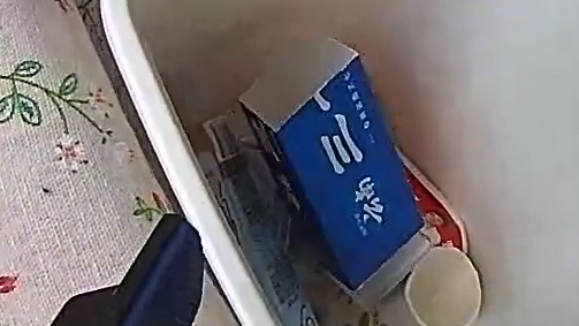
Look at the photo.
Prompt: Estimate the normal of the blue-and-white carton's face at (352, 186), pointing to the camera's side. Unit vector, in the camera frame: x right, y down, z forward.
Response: [0.47, 0.19, -0.86]

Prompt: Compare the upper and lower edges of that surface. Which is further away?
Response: Lower.

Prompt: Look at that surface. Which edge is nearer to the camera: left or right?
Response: Left.

